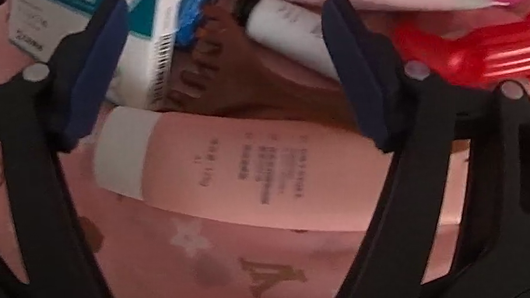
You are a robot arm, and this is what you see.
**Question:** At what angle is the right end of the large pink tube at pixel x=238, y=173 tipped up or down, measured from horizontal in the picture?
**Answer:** 8 degrees down.

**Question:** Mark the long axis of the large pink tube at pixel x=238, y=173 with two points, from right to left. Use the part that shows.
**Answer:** x=387, y=180 and x=92, y=138

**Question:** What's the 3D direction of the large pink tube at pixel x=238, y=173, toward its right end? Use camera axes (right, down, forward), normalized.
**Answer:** x=0.99, y=0.13, z=-0.04

